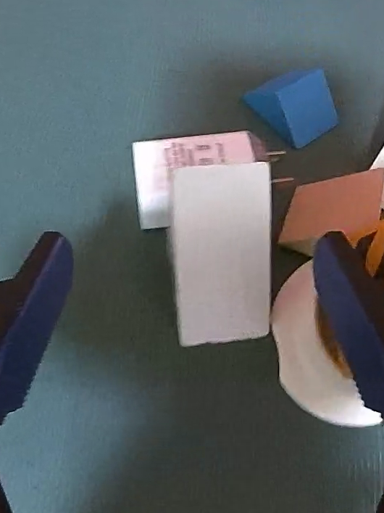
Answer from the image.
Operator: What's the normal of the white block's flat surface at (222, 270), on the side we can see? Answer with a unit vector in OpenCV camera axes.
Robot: x=0.13, y=0.36, z=-0.92
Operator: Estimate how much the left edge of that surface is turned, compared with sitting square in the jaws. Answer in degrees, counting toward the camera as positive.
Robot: 7
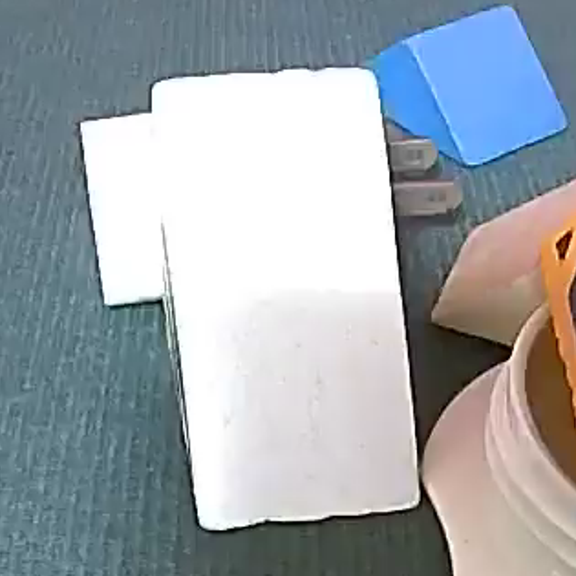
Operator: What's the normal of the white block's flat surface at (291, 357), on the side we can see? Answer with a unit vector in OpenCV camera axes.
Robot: x=0.15, y=-0.05, z=-0.99
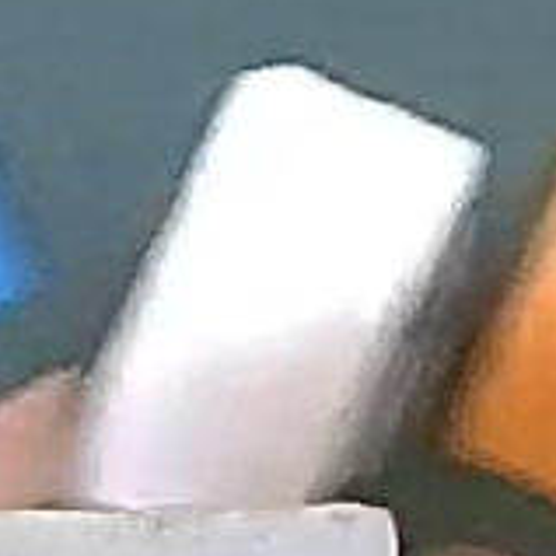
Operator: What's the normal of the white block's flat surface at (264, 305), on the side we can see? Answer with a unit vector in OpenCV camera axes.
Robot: x=-0.20, y=-0.14, z=-0.97
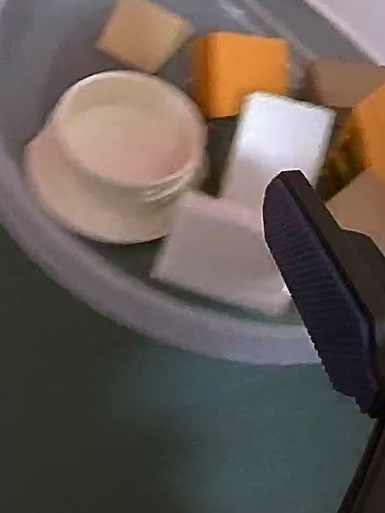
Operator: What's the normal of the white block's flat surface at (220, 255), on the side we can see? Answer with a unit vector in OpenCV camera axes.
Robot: x=0.05, y=0.08, z=-1.00
